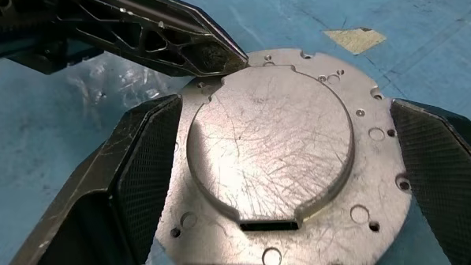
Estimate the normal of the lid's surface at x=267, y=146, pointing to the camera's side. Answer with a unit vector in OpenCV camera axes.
x=-0.23, y=-0.53, z=-0.82
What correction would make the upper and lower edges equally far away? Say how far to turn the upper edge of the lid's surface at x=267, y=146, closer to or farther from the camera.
turn it 30 deg closer to the camera
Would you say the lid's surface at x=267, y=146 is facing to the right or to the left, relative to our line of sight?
left
